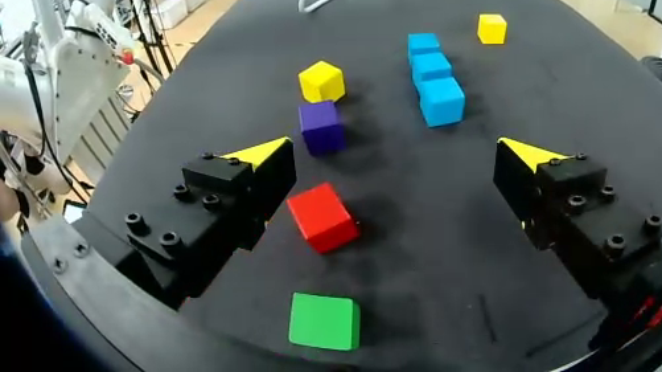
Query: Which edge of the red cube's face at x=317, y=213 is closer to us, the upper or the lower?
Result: lower
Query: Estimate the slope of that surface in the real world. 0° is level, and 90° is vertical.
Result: 2 deg
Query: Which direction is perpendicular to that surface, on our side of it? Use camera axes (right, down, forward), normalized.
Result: x=-0.18, y=-0.50, z=-0.84
